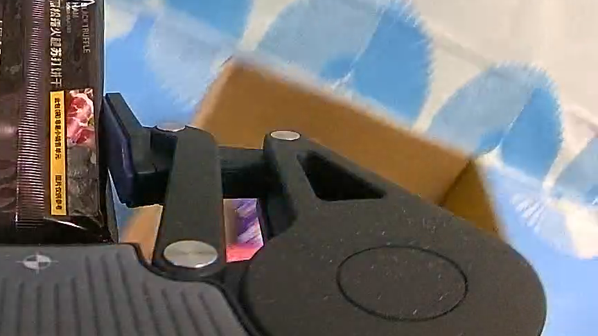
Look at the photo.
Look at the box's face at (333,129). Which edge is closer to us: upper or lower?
the upper edge
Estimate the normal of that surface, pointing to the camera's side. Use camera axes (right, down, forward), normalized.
(-0.10, 0.56, -0.82)
